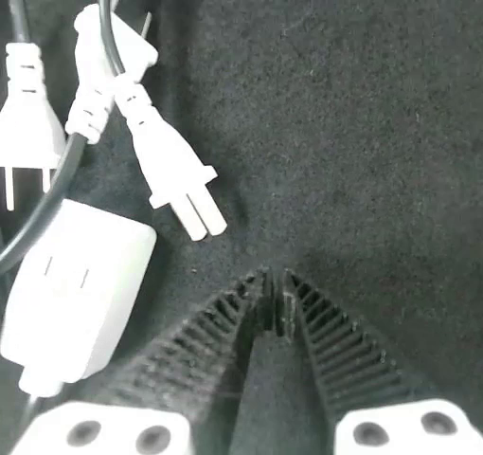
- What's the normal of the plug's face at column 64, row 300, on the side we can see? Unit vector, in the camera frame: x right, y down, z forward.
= [-0.15, -0.02, -0.99]
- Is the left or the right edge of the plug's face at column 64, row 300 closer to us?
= The right edge.
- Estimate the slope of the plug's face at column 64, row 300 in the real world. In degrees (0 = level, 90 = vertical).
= 3°.
